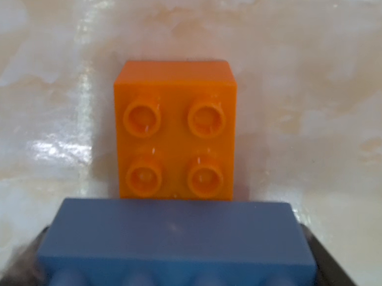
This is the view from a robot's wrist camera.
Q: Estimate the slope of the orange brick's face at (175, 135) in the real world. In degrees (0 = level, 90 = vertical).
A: 1°
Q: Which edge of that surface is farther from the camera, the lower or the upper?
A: Lower
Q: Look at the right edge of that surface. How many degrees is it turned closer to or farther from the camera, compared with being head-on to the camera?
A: 1° farther
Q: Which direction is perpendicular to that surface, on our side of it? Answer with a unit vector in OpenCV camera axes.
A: [0.06, 0.46, -0.89]
